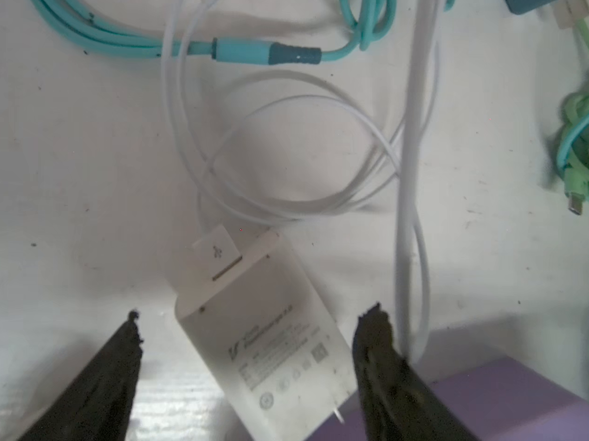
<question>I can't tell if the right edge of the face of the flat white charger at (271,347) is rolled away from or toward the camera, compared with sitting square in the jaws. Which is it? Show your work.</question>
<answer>Normal (right, down, forward): (0.39, 0.13, -0.91)
Line between the fingertips: (0.99, -0.02, 0.17)
Result: Away.</answer>
